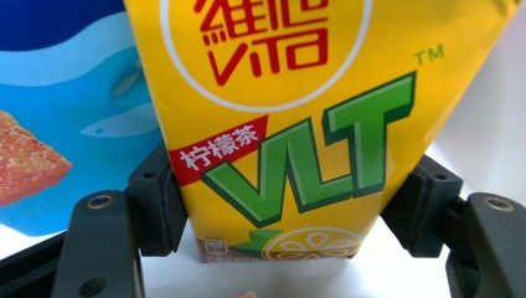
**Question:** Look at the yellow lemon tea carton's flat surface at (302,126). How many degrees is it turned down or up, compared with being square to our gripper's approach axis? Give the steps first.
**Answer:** Normal (right, down, forward): [0.02, 0.65, -0.76]
Fingers: [0.00, -0.30, 0.95]
Result: 23 degrees down

